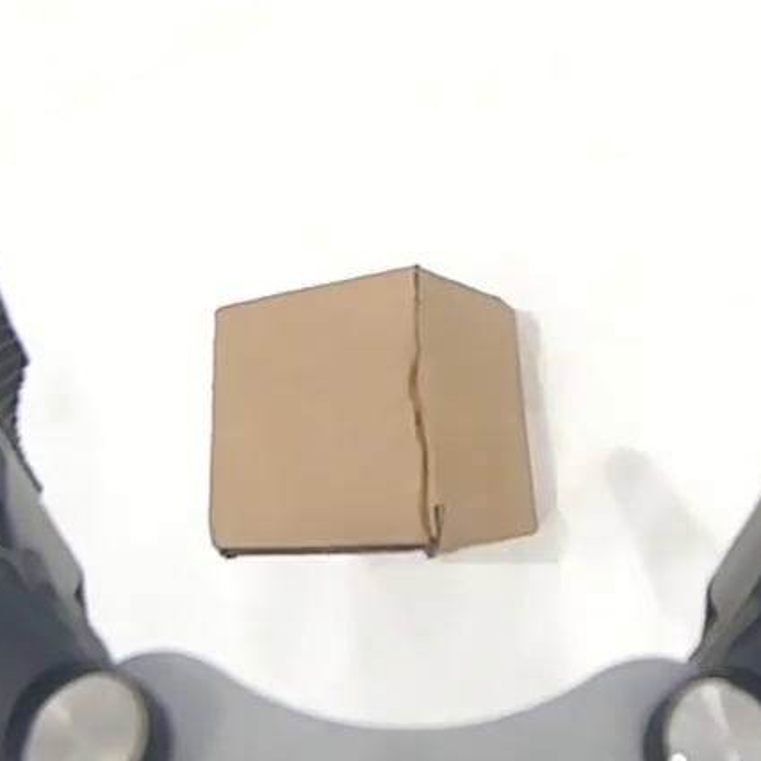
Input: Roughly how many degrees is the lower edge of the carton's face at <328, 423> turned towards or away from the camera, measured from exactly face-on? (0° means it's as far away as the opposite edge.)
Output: 5 degrees towards the camera
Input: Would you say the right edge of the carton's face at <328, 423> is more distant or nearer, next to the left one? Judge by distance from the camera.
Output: nearer
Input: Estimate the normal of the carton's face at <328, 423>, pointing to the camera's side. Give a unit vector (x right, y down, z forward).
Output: x=-0.50, y=-0.11, z=-0.86
